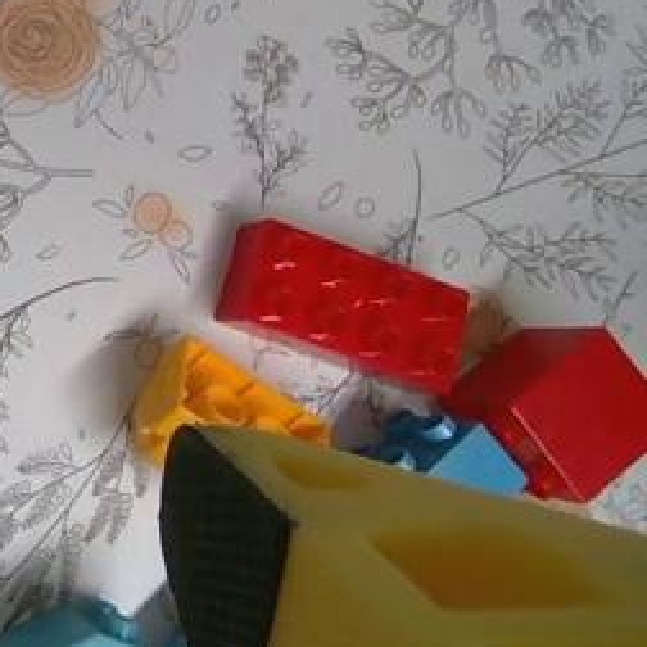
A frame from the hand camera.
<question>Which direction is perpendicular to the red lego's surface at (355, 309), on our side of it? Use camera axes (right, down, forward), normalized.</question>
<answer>x=0.43, y=0.04, z=-0.90</answer>
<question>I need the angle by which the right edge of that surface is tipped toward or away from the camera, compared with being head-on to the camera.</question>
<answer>Away from the camera by 27 deg</answer>
